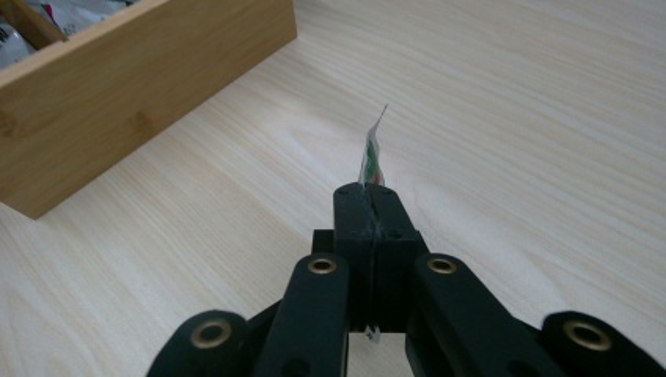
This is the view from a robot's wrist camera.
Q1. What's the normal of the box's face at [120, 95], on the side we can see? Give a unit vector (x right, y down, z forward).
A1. (0.76, 0.54, -0.37)

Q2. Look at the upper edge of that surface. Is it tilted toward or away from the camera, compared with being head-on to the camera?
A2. toward

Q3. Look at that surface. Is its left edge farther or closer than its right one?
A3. closer

